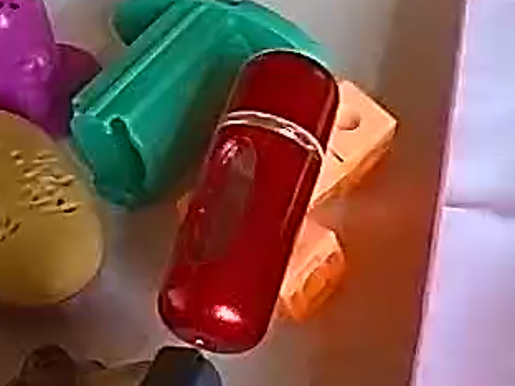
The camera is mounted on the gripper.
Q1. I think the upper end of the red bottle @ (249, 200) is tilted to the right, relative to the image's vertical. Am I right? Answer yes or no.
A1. yes

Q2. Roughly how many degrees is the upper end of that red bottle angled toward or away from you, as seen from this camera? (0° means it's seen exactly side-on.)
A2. 24° away from me

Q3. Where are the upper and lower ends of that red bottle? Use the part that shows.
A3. (295, 50) and (204, 351)

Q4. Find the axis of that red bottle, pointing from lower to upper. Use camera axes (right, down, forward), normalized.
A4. (0.27, -0.87, 0.40)

